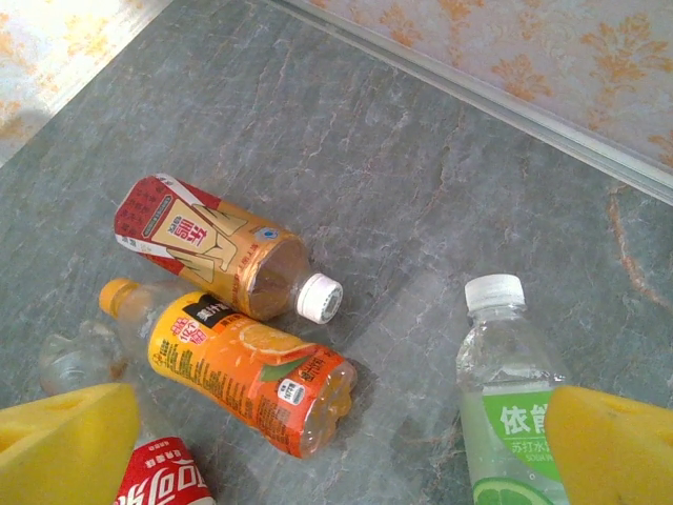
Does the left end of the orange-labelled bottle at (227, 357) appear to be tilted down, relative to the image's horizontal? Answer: nope
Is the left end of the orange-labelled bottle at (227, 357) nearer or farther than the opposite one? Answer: farther
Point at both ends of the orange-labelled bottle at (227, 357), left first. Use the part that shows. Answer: (104, 287) and (343, 422)
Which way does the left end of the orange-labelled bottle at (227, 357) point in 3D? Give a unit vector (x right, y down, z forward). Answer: x=-0.84, y=-0.29, z=0.45
